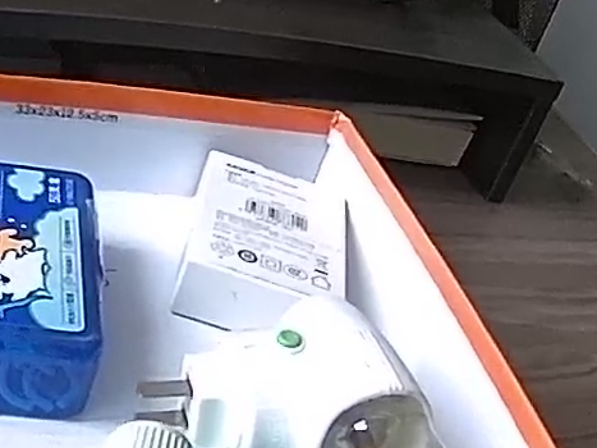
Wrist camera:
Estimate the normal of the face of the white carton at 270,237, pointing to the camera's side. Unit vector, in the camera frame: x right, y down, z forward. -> (0.34, -0.78, -0.53)
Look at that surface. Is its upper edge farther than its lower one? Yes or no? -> Yes
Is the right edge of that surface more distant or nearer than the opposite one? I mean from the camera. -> More distant
